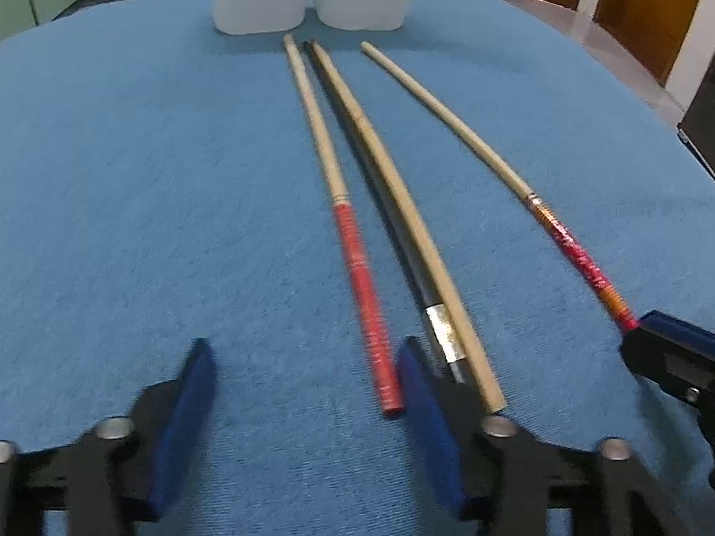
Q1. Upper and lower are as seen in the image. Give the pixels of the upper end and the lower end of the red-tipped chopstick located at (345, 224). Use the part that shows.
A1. (289, 34) and (395, 416)

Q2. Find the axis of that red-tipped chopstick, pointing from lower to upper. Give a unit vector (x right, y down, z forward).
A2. x=-0.22, y=-0.82, z=0.52

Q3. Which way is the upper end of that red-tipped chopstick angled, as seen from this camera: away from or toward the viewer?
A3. Away.

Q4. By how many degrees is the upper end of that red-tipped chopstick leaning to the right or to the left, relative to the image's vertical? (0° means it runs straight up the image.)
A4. 16 degrees left.

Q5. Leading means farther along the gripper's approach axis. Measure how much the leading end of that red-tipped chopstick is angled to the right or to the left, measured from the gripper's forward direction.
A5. 11 degrees left.

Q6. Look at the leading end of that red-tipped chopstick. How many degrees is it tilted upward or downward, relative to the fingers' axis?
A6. 37 degrees up.

